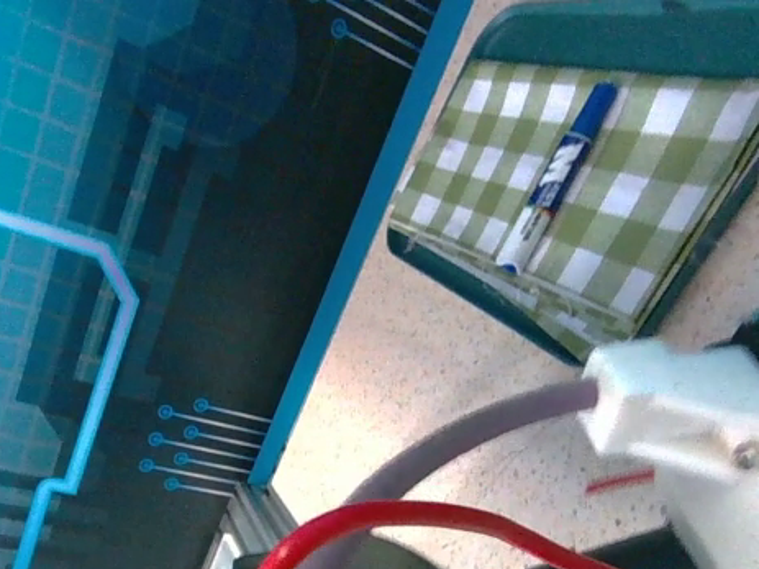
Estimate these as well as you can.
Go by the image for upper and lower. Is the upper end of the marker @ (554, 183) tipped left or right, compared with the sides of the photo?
Right.
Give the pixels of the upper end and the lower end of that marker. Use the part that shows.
(610, 83) and (505, 270)
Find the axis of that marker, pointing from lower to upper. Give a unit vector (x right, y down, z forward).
(0.44, -0.90, -0.08)
